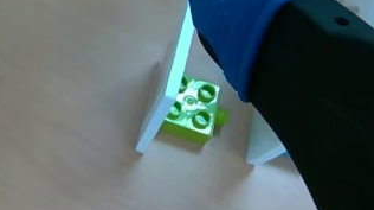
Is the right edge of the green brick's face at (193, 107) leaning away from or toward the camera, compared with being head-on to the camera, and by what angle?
10 deg away
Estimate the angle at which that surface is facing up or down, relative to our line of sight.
15 deg up
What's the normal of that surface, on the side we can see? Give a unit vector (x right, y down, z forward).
(0.15, -0.26, -0.95)
